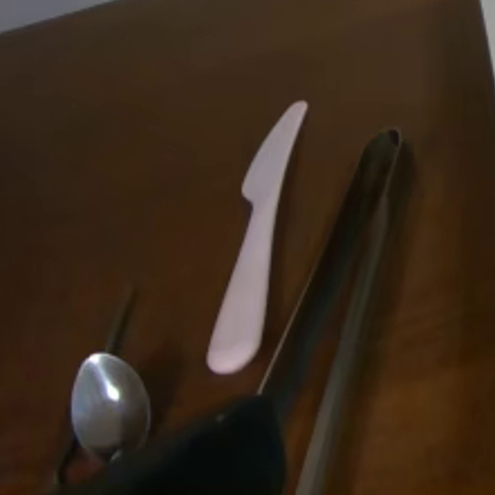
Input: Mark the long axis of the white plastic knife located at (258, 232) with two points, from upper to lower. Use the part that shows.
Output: (284, 97) and (231, 373)
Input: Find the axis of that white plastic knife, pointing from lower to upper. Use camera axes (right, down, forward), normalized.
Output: [0.12, -0.72, 0.68]
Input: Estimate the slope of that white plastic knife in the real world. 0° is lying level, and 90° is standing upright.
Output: 0°
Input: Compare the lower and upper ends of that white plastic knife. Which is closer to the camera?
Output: the lower end
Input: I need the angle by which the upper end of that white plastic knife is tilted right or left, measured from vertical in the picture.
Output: 11° right
